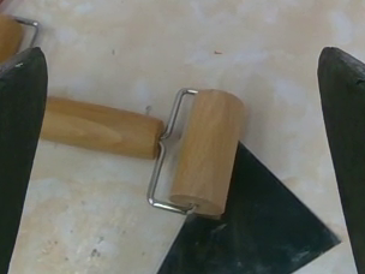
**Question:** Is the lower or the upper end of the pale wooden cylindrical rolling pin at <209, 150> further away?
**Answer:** The upper end

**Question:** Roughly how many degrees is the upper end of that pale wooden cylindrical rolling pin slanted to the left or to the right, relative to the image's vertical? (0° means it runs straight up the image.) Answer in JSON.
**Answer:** {"direction": "right", "degrees": 15}

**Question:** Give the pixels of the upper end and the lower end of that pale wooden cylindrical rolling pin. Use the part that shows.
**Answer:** <224, 92> and <193, 212>

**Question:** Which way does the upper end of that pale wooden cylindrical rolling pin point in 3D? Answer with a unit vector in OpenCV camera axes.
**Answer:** (0.27, -0.92, 0.29)

